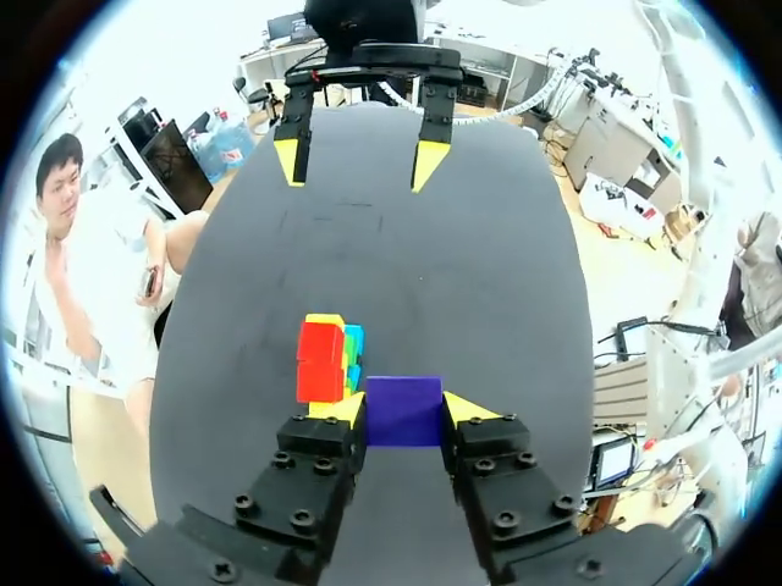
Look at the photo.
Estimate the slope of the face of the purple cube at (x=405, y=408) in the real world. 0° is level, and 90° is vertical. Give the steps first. Normal (right, down, forward): [-0.02, -0.35, -0.94]
Up: [-0.01, -0.40, -0.92]
Result: 3°
